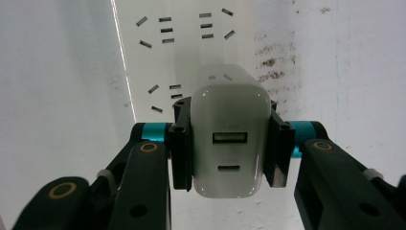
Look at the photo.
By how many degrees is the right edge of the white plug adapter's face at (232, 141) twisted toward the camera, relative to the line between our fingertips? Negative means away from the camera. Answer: -1
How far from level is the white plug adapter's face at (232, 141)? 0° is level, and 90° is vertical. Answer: 8°
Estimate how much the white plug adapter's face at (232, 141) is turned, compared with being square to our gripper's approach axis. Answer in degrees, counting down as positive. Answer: 2
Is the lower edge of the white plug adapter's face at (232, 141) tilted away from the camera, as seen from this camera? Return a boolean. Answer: true
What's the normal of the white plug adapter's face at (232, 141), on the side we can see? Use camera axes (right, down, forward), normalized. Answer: (0.03, 0.32, -0.95)
